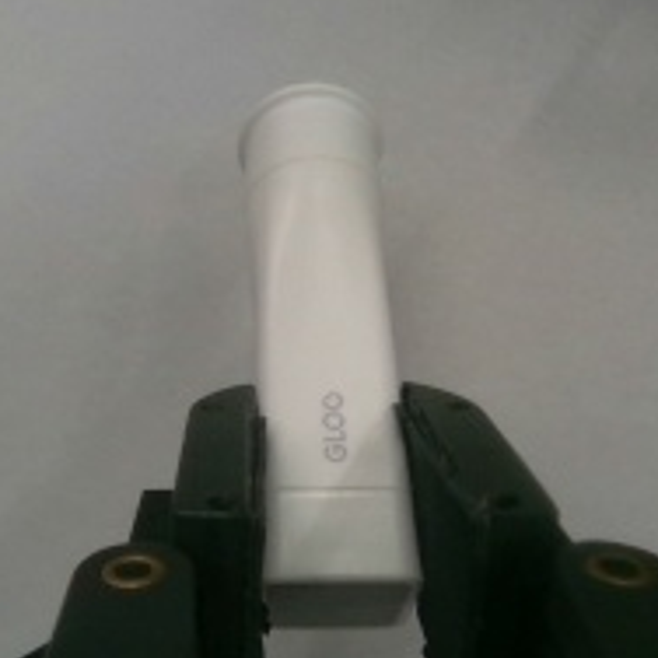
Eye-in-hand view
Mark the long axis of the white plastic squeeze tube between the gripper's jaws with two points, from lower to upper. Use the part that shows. (344,626) and (298,85)
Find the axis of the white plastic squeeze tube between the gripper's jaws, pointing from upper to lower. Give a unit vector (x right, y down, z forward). x=0.08, y=0.85, z=-0.52
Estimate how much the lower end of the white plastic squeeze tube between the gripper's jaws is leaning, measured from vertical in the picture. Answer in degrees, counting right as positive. 5
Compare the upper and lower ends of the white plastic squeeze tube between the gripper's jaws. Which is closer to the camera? the lower end
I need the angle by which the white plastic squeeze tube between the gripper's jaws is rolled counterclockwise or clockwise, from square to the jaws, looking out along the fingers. 2 deg counterclockwise
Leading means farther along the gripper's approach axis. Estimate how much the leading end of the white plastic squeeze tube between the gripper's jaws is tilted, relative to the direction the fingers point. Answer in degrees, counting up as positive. 47
